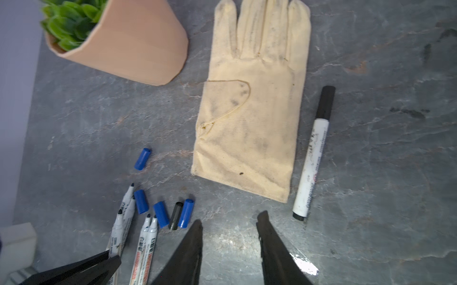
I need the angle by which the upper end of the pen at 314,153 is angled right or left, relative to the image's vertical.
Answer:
14 degrees right.
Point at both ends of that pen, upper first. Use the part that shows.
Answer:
330,85 and 298,220
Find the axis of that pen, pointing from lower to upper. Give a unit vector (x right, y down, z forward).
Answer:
[0.25, -0.97, -0.02]
